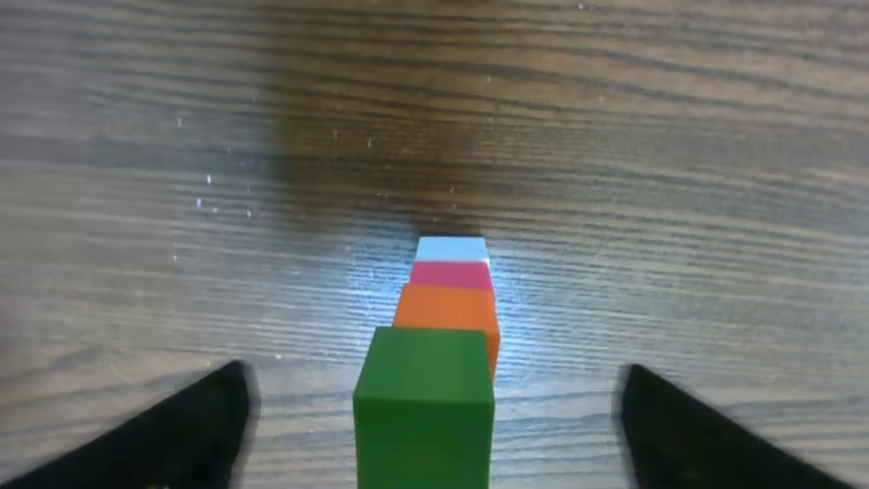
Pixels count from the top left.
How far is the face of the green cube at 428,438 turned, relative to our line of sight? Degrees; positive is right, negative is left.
-5
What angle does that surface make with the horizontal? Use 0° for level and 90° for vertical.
2°
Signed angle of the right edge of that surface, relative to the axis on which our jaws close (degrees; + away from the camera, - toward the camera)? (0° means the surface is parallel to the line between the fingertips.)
-3
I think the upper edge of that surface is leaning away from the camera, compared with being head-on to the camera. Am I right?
Nope
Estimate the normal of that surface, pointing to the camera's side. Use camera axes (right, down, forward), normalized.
[-0.06, 0.27, -0.96]
